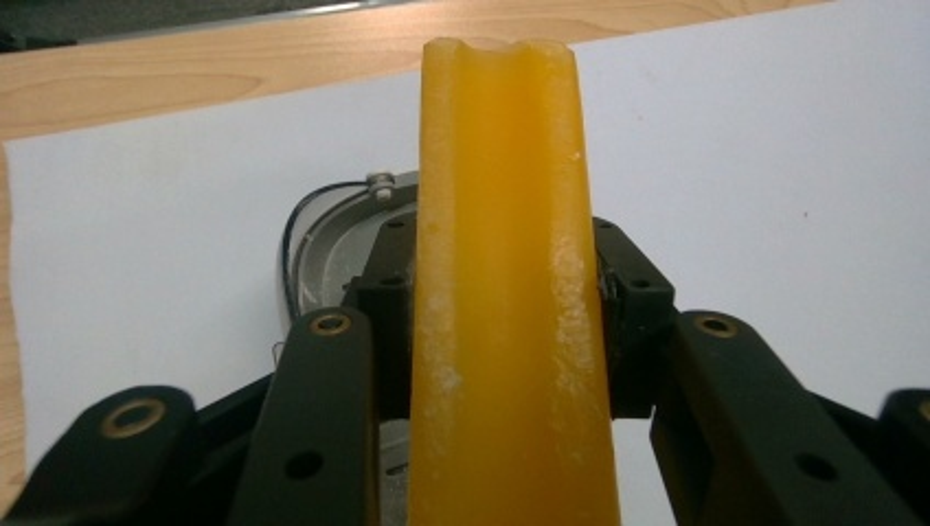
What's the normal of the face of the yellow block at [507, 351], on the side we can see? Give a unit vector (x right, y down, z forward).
(0.05, -0.32, -0.95)
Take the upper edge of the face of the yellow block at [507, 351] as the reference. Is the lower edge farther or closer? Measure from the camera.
closer
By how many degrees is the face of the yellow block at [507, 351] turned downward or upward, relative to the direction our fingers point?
up by 36°
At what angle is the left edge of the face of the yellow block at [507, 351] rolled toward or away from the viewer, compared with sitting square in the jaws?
toward by 3°
